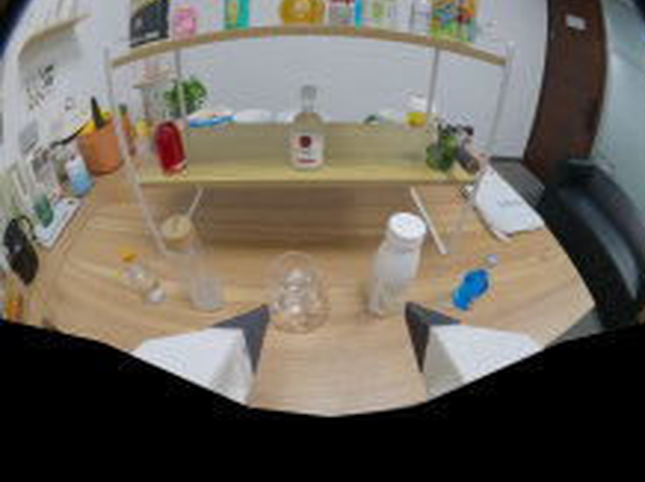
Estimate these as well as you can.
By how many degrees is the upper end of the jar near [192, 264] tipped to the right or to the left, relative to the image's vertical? 25 degrees left
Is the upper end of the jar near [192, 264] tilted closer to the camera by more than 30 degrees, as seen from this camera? yes
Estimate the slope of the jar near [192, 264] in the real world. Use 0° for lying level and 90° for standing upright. 87 degrees
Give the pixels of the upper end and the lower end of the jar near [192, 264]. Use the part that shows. [172, 218] and [216, 309]
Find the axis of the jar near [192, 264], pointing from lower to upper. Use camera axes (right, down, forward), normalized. (-0.01, -0.73, -0.68)
